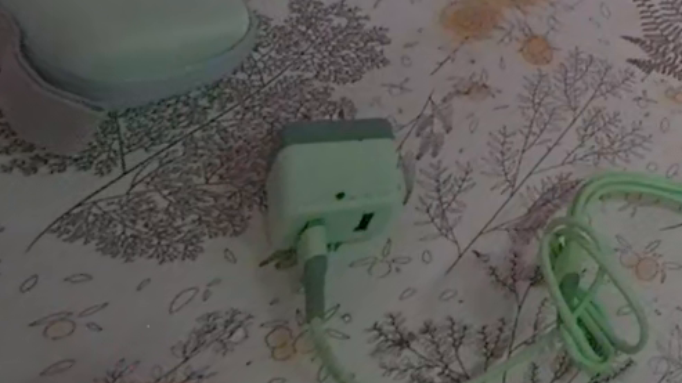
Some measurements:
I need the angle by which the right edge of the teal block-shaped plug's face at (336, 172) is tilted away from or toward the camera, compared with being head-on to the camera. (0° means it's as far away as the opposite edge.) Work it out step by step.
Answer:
Normal (right, down, forward): [0.26, -0.58, -0.77]
Result: 19° away
